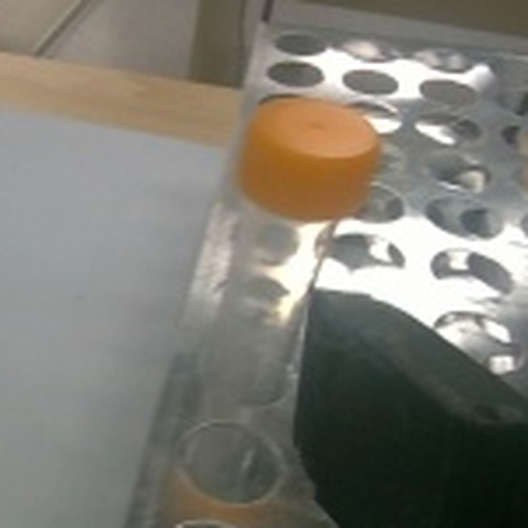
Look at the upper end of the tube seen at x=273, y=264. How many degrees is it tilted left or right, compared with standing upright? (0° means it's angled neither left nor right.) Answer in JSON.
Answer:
{"direction": "left", "degrees": 1}
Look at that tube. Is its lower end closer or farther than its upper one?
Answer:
Farther.
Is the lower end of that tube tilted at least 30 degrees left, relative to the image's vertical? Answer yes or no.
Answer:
No.
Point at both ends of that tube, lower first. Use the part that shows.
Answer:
x=232, y=417 and x=316, y=100
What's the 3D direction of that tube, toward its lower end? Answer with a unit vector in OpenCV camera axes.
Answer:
(-0.18, 0.77, 0.61)
